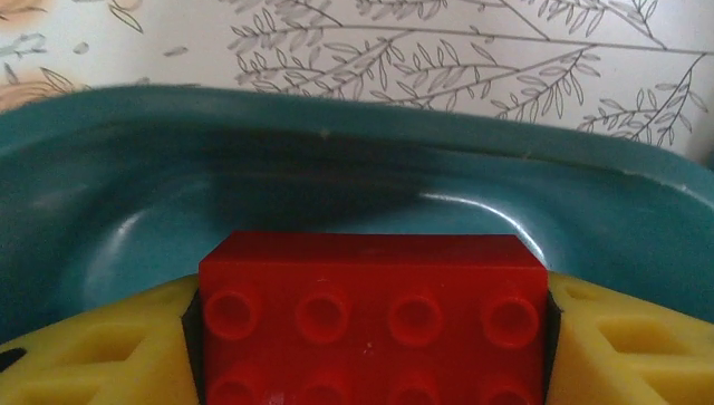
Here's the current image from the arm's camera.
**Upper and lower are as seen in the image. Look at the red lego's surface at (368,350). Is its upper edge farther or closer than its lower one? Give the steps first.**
Normal (right, down, forward): (-0.01, 0.15, -0.99)
Result: Closer.

